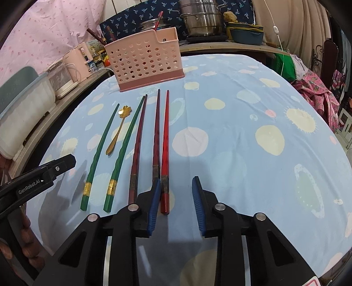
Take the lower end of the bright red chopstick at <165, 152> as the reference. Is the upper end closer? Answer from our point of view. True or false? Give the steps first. Ends: upper <168, 90>; lower <164, 214>
Axis, lower to upper (right, down, forward): (-0.03, -0.72, 0.69)
Result: False.
